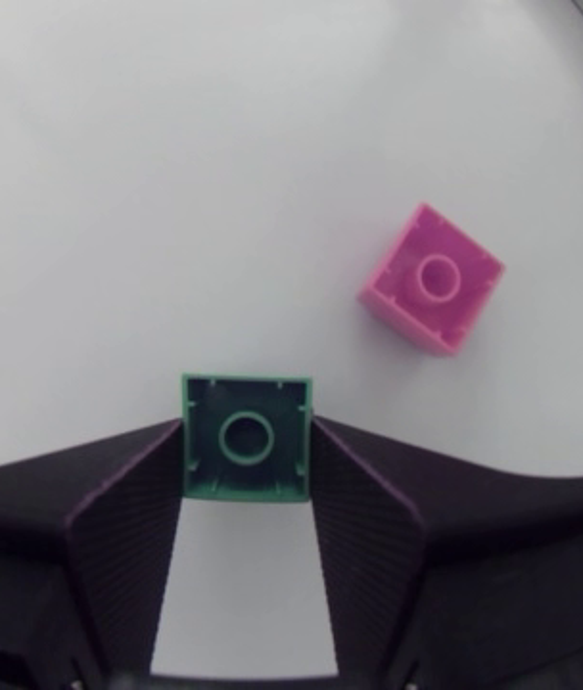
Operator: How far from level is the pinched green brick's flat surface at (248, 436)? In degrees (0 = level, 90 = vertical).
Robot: 5°.
